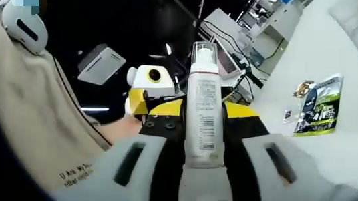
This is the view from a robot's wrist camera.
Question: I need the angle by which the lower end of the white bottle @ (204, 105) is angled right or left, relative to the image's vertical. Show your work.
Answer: Ends: lower (205, 167); upper (203, 42)
Result: right by 1°

